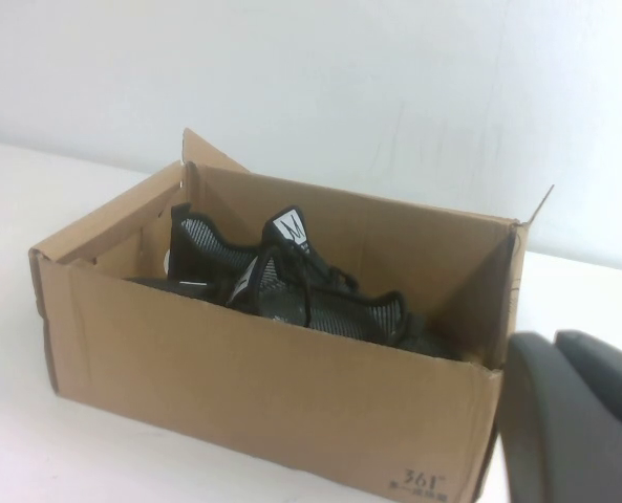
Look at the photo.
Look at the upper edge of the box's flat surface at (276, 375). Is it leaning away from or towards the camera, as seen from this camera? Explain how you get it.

Normal (right, down, forward): [-0.34, 0.45, -0.83]
Result: towards

